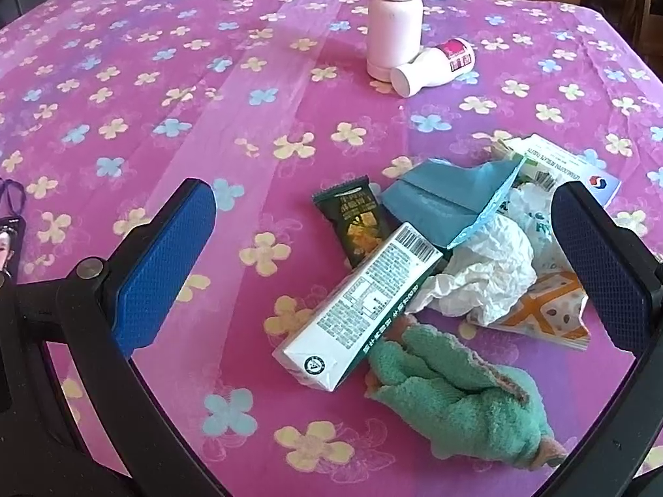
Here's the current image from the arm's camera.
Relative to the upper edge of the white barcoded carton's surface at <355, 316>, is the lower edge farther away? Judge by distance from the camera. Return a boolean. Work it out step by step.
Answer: Normal (right, down, forward): (0.23, -0.33, -0.91)
Result: false
